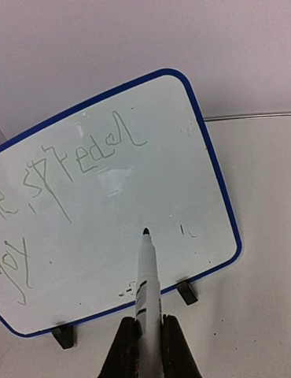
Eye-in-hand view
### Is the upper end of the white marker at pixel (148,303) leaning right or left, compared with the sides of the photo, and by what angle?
left by 1°

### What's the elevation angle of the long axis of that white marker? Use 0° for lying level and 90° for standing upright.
14°

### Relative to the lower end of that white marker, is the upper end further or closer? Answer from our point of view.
further

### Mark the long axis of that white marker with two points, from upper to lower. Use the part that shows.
(147,228) and (149,377)

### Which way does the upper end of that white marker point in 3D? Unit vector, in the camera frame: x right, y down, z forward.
(0.00, -0.46, 0.89)

